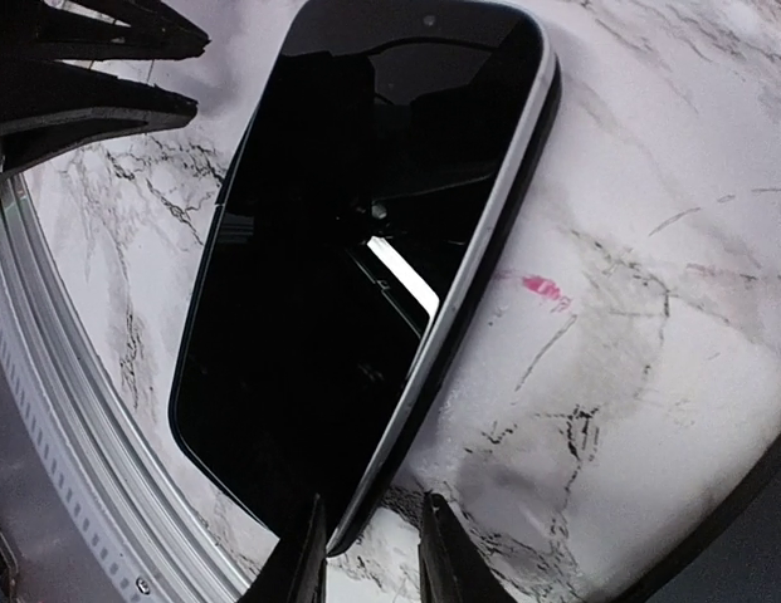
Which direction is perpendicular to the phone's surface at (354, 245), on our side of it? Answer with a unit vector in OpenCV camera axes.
[-0.42, 0.05, -0.91]
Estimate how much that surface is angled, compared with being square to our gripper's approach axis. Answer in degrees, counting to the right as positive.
-30
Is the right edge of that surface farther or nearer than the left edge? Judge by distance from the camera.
Nearer.
